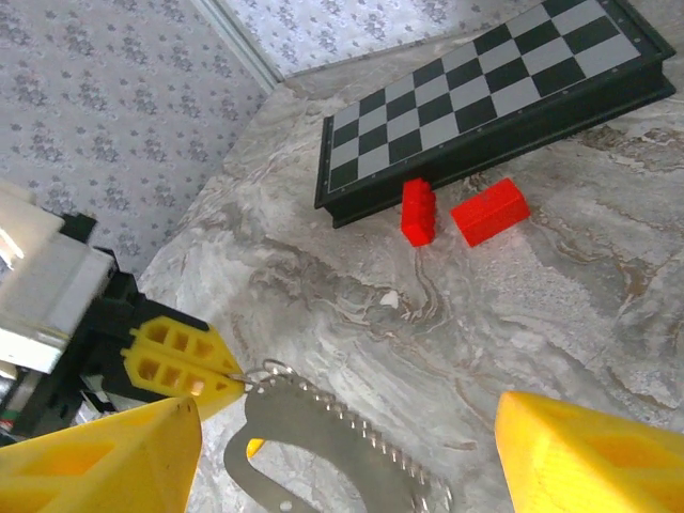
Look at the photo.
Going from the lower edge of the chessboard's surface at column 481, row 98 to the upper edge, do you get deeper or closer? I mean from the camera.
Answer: deeper
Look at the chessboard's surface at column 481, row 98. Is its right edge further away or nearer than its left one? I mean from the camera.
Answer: nearer
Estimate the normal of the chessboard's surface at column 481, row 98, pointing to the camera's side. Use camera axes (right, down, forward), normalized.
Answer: [-0.54, -0.53, -0.66]
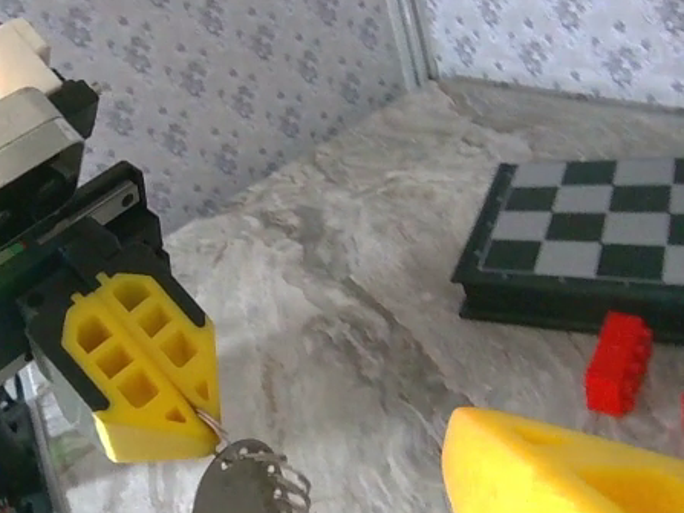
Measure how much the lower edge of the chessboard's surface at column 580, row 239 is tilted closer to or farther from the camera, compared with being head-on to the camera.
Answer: closer by 52°
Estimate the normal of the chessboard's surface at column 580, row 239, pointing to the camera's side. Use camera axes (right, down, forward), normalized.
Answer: [-0.25, -0.77, -0.59]
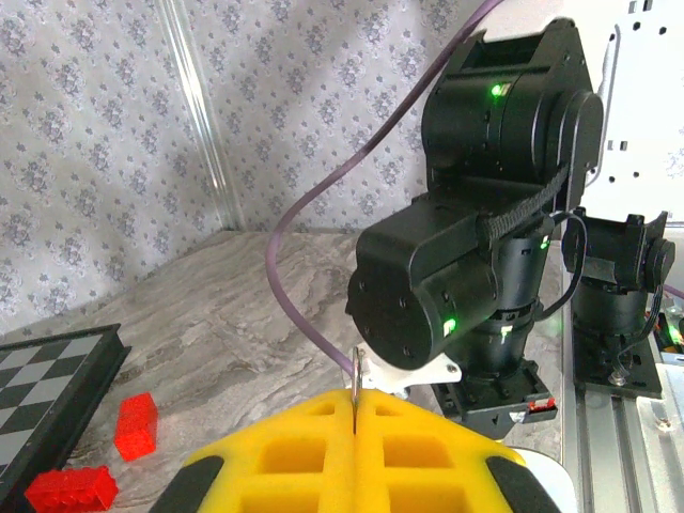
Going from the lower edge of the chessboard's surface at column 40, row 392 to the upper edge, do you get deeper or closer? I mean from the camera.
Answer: deeper
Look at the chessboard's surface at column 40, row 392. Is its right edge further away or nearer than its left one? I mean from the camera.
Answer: nearer
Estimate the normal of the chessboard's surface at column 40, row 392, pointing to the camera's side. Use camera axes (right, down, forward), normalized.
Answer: [-0.16, -0.89, -0.43]
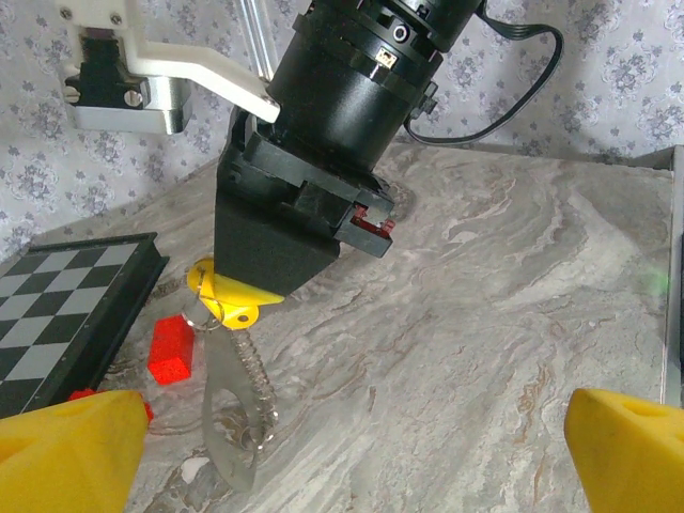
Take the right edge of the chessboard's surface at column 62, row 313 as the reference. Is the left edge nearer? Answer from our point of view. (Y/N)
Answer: N
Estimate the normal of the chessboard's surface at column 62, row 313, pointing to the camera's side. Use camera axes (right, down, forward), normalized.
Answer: [-0.15, -0.78, -0.61]
